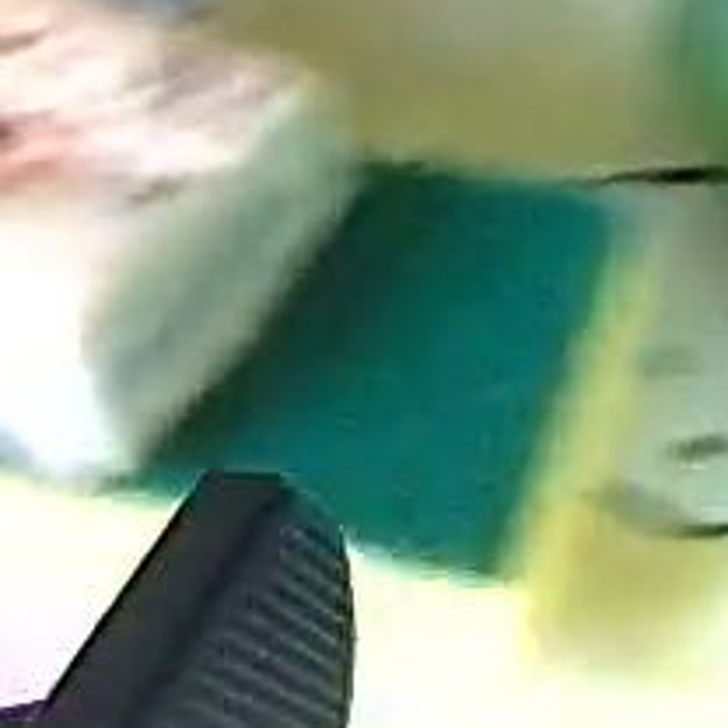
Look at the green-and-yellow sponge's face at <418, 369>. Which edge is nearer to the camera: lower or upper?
lower
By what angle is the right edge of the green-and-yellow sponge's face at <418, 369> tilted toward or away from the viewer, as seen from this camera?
1 degree away
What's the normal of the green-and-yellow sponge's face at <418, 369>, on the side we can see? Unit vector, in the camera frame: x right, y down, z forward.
(0.00, -0.64, -0.77)
